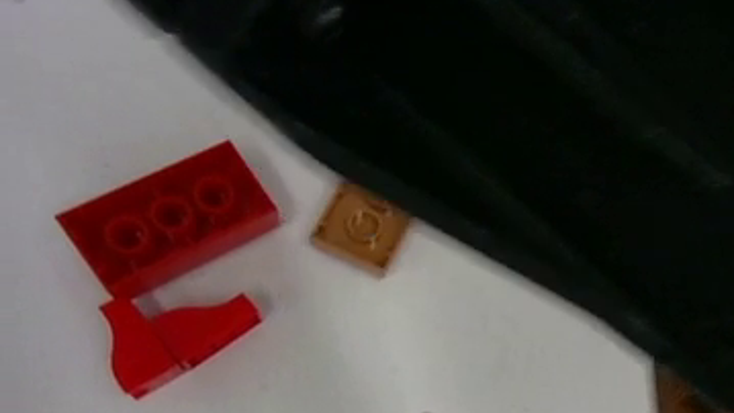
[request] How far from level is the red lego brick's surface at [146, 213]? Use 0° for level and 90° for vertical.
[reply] 7°.
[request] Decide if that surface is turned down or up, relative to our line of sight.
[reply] Up.
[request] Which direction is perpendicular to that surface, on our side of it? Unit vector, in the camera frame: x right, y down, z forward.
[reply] [0.11, -0.27, -0.96]
